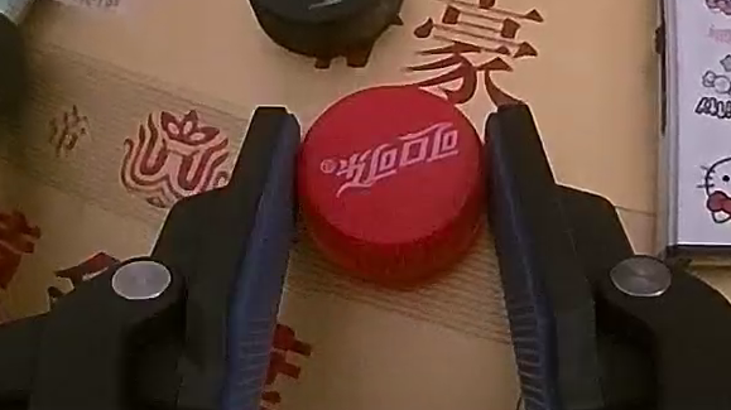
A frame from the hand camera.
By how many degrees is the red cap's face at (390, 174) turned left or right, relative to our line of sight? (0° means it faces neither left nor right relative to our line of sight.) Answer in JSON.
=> {"direction": "left", "degrees": 3}
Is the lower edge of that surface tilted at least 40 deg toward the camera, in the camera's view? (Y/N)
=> N
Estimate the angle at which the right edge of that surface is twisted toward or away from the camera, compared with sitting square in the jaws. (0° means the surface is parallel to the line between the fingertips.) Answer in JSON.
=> {"direction": "toward", "degrees": 3}
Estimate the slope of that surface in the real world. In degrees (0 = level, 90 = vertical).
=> 3 deg
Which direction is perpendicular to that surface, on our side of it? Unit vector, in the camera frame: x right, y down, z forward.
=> x=-0.08, y=-0.36, z=-0.93
